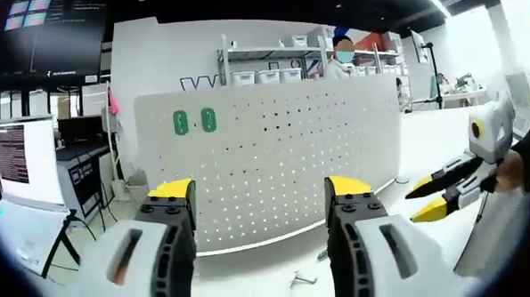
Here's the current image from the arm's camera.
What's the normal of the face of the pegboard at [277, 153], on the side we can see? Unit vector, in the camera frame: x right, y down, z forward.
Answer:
[0.32, 0.20, -0.93]
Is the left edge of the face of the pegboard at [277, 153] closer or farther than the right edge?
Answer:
closer
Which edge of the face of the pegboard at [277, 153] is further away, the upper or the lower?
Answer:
the lower edge
